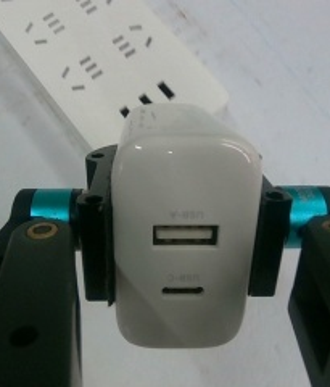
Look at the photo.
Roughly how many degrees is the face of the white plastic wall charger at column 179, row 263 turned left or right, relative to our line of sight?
Right by 5°
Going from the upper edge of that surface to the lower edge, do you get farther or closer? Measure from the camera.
Farther
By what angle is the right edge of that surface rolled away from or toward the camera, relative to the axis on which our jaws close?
Toward the camera by 1°
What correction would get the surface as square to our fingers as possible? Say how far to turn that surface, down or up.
Turn it up by 2°
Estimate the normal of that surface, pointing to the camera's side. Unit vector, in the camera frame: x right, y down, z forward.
(0.04, 0.34, -0.94)
